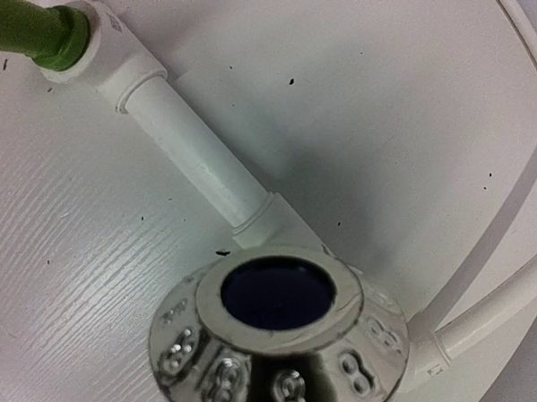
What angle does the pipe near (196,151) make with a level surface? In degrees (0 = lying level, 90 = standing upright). 2°.
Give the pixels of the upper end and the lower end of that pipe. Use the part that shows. (139,86) and (253,215)
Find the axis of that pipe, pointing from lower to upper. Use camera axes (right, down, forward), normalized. x=-0.66, y=-0.74, z=-0.12
